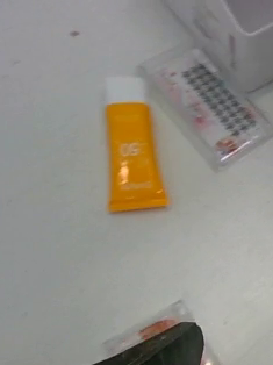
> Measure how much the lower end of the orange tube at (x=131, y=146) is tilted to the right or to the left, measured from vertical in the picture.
to the right by 6 degrees
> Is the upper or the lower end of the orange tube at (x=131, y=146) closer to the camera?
the lower end
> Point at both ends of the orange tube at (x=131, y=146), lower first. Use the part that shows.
(x=138, y=211) and (x=123, y=76)
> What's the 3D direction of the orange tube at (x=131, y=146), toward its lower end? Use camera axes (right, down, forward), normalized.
(0.06, 0.94, -0.34)
